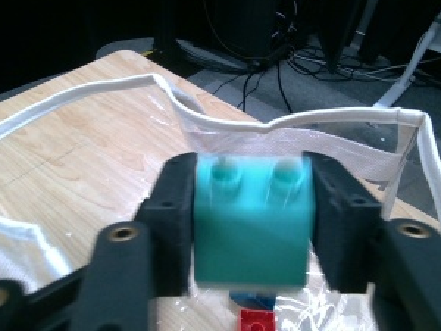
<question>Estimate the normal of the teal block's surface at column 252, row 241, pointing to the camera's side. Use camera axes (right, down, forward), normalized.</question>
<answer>[-0.06, 0.25, -0.97]</answer>
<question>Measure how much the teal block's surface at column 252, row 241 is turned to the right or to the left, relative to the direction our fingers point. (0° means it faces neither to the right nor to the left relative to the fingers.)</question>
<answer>left by 3 deg</answer>
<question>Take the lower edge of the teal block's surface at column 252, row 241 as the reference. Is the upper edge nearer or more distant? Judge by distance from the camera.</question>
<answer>nearer</answer>
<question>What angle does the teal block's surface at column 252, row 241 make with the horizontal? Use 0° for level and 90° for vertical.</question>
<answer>56 deg</answer>
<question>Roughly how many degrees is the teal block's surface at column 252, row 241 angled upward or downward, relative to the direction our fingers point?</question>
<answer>up by 5 deg</answer>
